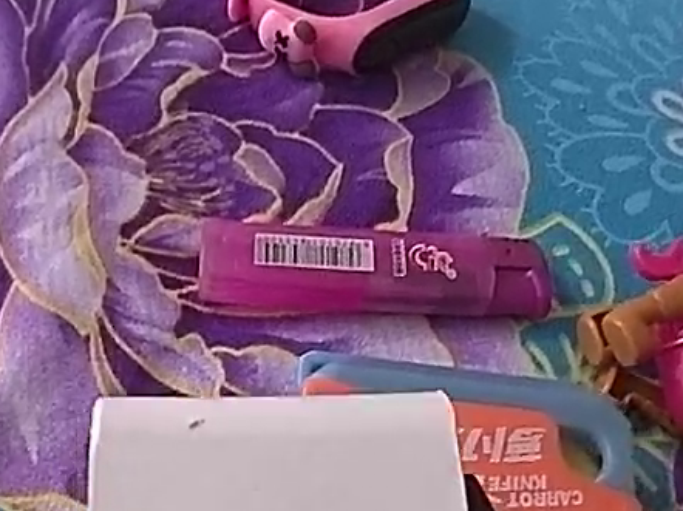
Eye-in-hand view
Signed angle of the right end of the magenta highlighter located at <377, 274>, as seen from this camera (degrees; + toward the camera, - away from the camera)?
-11
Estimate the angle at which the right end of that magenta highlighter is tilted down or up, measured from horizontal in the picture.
2° down
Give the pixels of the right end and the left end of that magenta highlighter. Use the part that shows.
<555, 279> and <198, 268>
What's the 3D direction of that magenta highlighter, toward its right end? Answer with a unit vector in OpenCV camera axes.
[0.99, 0.03, 0.15]
